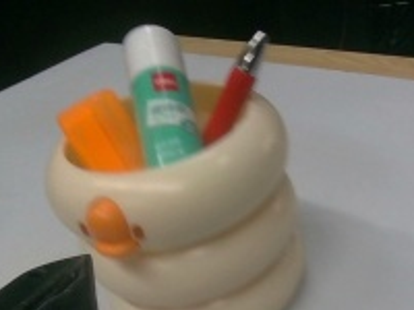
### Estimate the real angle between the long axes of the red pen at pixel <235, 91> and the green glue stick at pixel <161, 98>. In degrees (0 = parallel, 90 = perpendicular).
63°.

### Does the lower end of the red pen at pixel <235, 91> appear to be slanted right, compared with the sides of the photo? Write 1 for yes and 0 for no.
0

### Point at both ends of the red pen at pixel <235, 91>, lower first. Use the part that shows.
<209, 145> and <264, 33>

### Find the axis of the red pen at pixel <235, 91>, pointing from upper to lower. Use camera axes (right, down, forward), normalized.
[-0.43, 0.86, 0.27]

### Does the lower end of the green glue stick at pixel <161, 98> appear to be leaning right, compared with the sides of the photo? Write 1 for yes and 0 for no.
1

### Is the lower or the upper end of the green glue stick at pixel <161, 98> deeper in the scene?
Upper.

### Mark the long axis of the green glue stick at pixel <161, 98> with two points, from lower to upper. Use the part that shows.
<173, 164> and <148, 25>

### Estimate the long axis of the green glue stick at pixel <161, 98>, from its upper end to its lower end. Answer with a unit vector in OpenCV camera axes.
[0.17, 0.80, -0.58]

